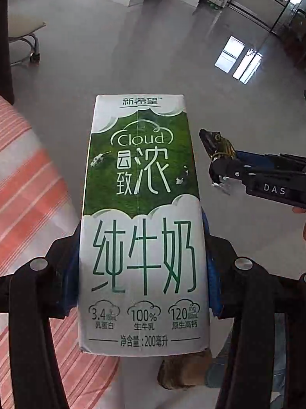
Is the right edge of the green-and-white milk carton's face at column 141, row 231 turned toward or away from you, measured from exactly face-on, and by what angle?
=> 0°
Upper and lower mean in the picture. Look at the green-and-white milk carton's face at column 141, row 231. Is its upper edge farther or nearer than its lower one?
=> farther
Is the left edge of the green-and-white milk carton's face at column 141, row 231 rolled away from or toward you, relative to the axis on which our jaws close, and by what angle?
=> 1° away
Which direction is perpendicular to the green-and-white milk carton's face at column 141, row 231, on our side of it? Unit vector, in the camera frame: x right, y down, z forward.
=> [0.05, -0.35, -0.94]
